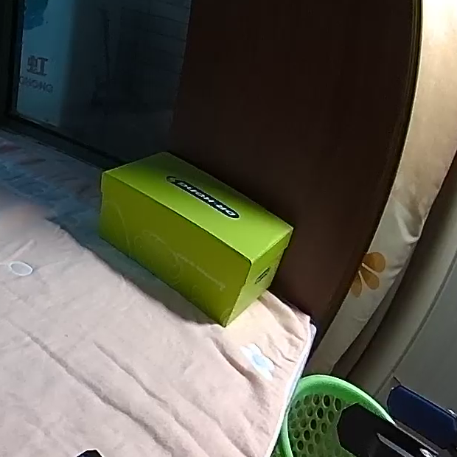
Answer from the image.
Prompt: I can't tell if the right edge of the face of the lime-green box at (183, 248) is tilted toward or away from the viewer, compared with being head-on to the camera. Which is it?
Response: toward

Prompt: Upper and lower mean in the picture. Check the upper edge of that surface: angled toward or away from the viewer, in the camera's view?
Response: toward

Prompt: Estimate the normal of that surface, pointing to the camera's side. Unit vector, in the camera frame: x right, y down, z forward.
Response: x=-0.46, y=0.26, z=-0.85

